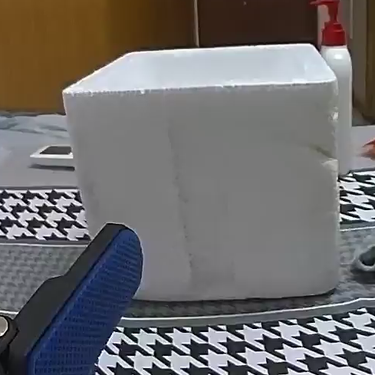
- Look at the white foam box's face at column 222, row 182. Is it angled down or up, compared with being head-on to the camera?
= Down.
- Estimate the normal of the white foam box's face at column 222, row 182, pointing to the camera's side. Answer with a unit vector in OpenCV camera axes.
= (-0.13, 0.43, -0.90)
